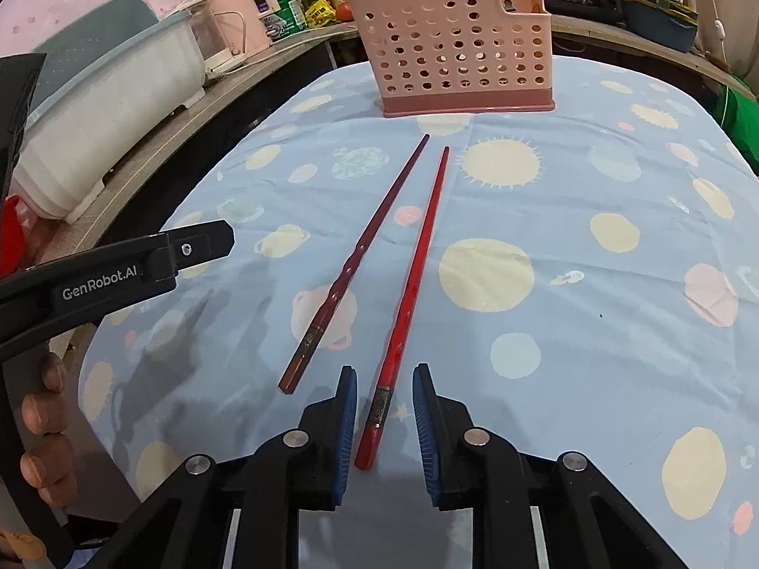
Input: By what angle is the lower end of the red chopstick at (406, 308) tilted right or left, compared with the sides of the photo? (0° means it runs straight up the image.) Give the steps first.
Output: Ends: lower (361, 469); upper (446, 146)
Result: 15° left.
